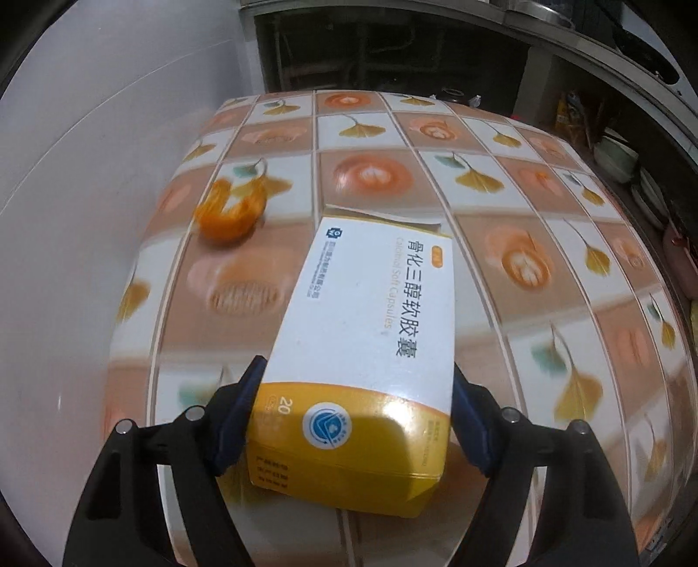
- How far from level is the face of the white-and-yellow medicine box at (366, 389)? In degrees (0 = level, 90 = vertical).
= 9 degrees
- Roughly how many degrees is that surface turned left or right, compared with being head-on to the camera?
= right by 4 degrees
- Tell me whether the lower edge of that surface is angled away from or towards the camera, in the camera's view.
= towards
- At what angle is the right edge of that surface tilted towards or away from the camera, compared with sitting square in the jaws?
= towards by 1 degree
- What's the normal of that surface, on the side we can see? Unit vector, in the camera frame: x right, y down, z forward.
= (0.00, -0.67, -0.74)
